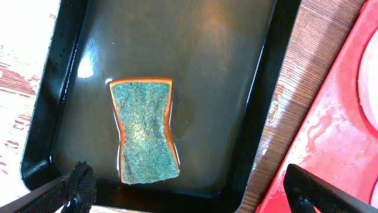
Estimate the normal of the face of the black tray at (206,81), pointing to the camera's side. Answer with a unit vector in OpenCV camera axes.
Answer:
[0.20, 0.09, -0.98]
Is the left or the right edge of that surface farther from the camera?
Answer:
right
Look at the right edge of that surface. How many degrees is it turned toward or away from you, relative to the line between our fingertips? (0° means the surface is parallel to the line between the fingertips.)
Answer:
away by 11 degrees
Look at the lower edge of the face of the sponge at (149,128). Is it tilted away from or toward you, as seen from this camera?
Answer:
away
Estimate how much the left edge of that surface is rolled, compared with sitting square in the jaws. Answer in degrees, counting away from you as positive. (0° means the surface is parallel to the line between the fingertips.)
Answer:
-10
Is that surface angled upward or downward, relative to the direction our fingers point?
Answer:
up
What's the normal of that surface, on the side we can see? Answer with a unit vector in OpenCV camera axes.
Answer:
[0.18, 0.18, -0.97]
